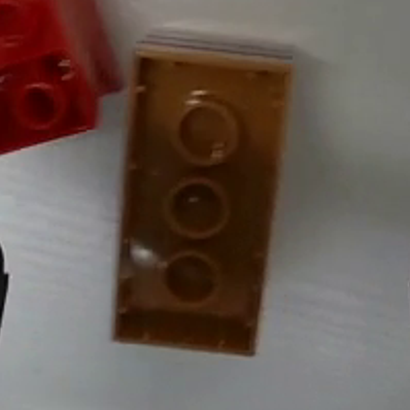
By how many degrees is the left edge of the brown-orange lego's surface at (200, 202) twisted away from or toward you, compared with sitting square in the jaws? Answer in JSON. {"direction": "toward", "degrees": 1}
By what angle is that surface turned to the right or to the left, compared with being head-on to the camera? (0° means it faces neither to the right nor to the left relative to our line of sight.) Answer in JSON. {"direction": "left", "degrees": 2}
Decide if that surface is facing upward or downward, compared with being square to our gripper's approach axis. up
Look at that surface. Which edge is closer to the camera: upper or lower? upper
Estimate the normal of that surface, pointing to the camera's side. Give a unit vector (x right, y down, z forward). x=-0.04, y=0.31, z=-0.95
